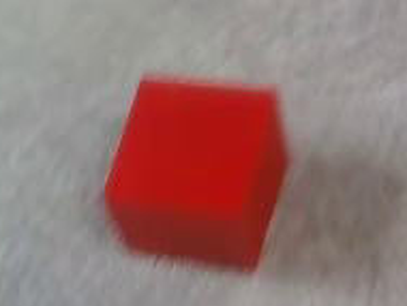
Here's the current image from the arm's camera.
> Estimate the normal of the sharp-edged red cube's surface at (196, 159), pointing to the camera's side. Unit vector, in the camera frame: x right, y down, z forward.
[-0.19, -0.44, -0.88]
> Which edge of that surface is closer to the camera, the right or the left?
right
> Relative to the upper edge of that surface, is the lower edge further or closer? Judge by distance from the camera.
closer
